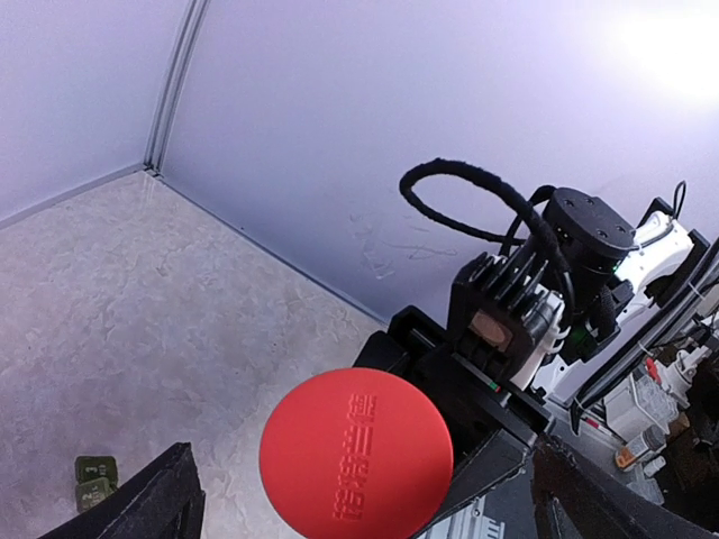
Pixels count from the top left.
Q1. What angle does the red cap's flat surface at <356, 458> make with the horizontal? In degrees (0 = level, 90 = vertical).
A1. 30°

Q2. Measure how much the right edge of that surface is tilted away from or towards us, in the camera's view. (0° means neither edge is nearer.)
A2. 3° away from us

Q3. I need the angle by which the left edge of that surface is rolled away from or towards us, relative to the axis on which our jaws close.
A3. 5° towards us

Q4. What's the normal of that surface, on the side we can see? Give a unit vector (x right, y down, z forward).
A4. (0.06, -0.53, -0.85)

